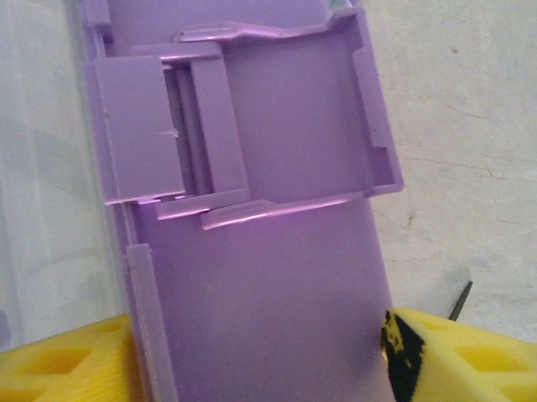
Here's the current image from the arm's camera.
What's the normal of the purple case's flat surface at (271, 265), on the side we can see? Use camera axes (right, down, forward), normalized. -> [0.27, -0.06, -0.96]
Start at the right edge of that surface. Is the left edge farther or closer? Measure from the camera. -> Closer.
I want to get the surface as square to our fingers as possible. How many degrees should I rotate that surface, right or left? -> Turn it left by 18°.
